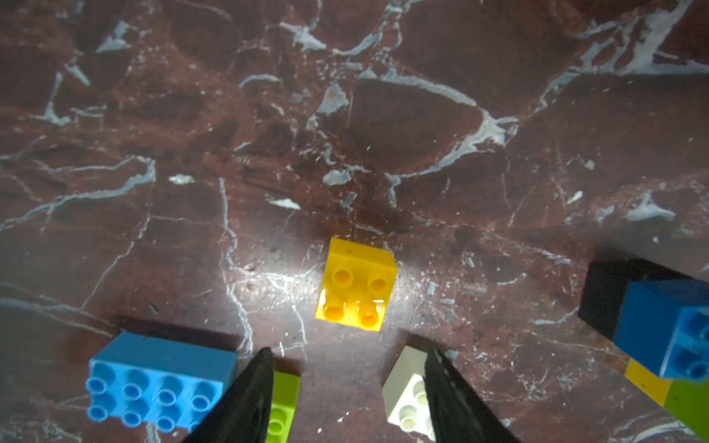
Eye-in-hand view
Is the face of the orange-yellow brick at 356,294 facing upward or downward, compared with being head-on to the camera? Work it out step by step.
Normal (right, down, forward): x=0.03, y=0.24, z=-0.97
Result: downward
